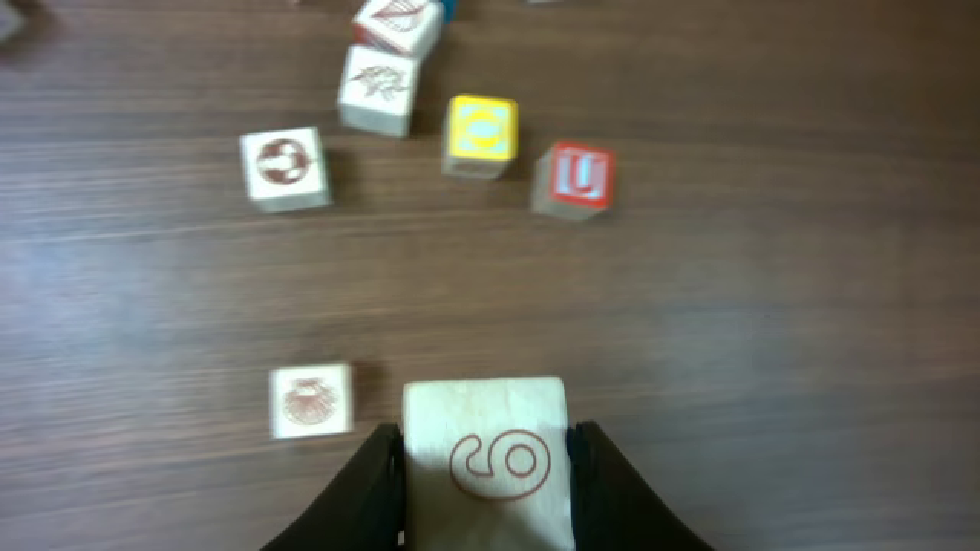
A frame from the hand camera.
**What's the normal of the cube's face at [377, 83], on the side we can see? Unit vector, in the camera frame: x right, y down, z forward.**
(0.24, -0.02, -0.97)

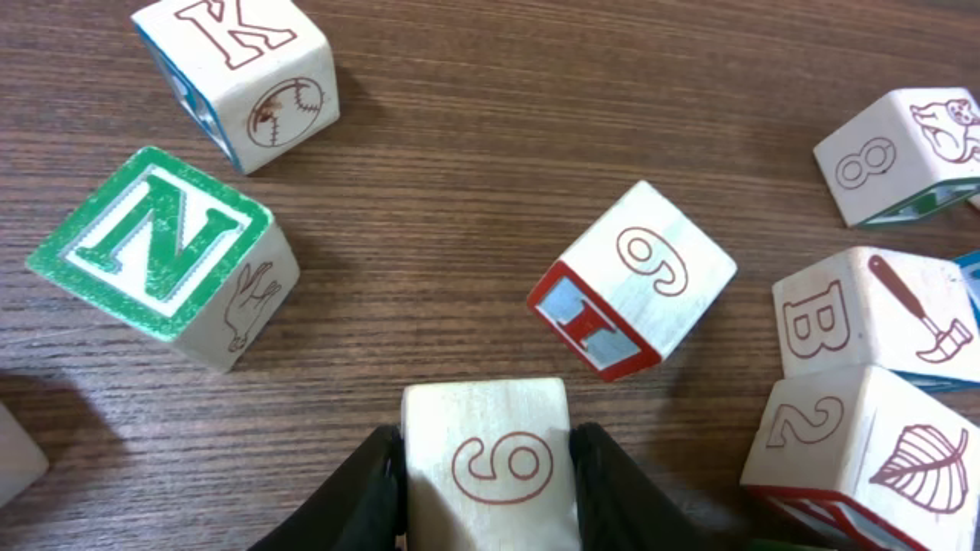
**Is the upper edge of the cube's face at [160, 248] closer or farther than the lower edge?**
Farther

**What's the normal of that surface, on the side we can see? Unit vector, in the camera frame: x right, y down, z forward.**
(0.18, -0.34, -0.92)

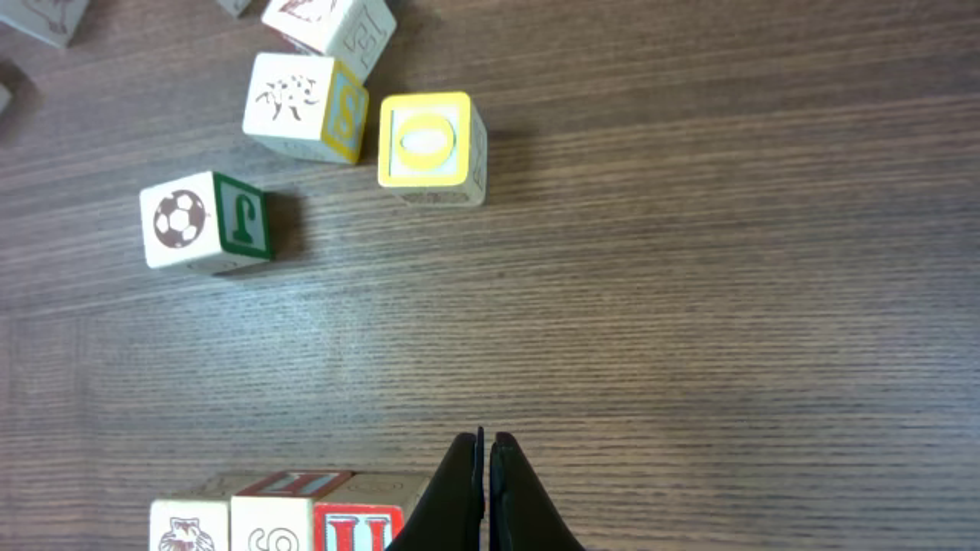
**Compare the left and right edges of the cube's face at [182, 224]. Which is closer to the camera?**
Right

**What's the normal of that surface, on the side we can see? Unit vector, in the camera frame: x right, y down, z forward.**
(-0.18, -0.06, -0.98)

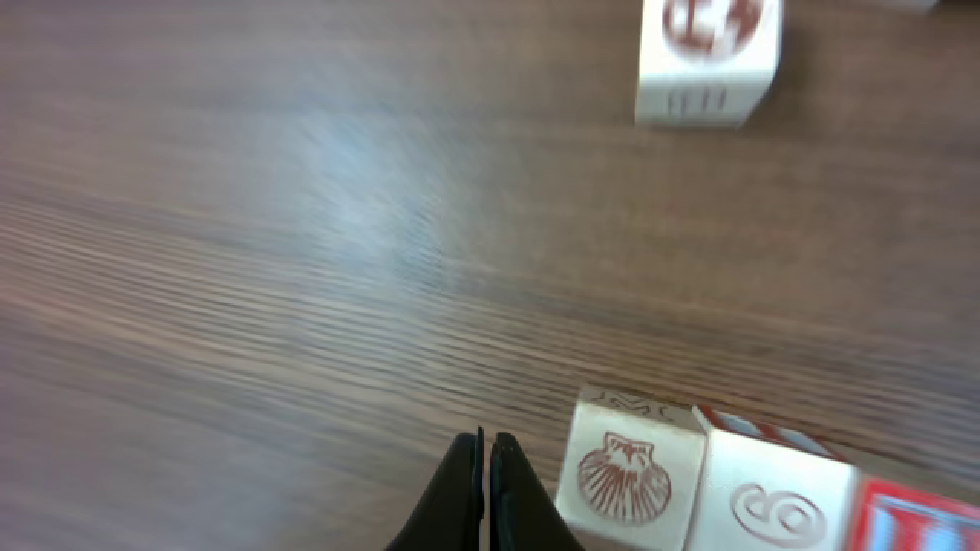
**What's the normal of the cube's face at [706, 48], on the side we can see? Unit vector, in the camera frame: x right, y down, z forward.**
(-0.27, 0.00, -0.96)

